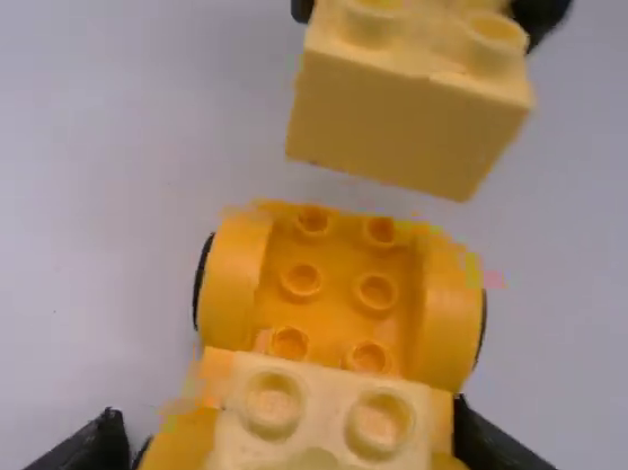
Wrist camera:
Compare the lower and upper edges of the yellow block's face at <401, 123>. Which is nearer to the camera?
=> Upper.
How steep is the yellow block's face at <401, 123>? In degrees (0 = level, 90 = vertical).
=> 83 degrees.
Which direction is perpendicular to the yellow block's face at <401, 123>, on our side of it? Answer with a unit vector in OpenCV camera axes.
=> (-0.18, 0.71, -0.68)
